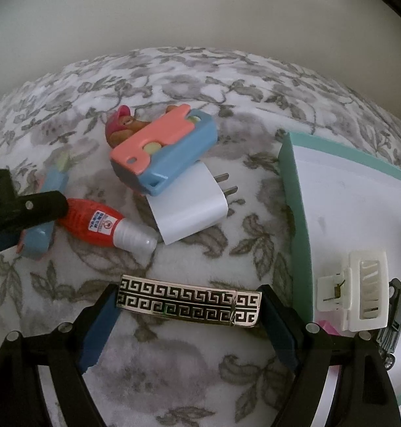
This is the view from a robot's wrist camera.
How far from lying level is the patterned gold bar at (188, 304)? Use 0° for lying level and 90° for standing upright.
1 deg

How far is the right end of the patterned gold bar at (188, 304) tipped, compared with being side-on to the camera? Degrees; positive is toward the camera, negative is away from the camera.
4

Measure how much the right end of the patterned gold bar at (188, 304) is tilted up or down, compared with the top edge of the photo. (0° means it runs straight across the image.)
down by 8 deg

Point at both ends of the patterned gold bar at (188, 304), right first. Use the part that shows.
(260, 311) and (118, 291)

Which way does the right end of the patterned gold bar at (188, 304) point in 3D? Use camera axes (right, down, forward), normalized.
x=0.99, y=0.10, z=-0.06

